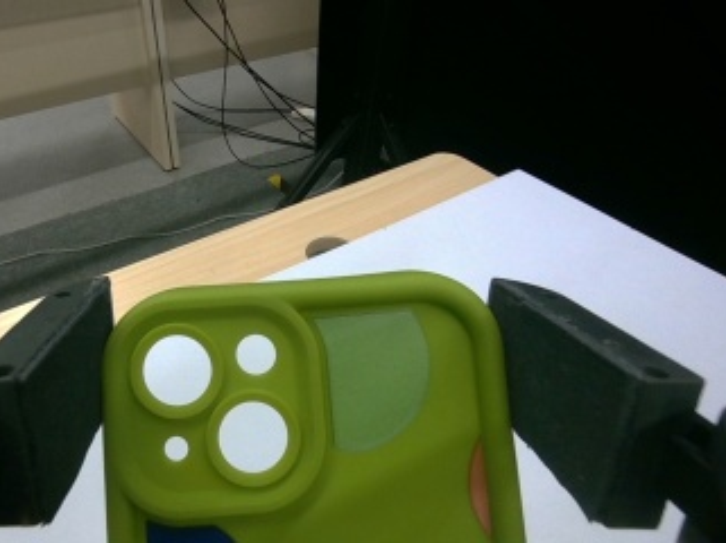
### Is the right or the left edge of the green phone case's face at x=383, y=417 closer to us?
The left edge.

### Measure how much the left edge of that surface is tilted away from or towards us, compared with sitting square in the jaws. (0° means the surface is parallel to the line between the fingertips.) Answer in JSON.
{"direction": "none", "degrees": 0}

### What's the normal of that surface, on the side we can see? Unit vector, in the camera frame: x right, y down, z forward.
[0.21, -0.08, -0.98]

